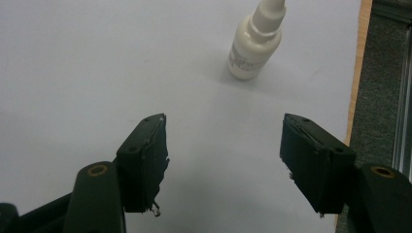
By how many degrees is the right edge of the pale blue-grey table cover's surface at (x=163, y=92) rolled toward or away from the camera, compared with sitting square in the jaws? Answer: away from the camera by 2°
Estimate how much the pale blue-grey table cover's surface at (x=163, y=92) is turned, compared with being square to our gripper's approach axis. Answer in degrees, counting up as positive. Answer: 29
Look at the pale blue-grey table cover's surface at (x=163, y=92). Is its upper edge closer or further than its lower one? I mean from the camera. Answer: further
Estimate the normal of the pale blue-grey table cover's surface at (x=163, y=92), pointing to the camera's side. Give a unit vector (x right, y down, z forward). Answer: x=0.05, y=-0.19, z=-0.98
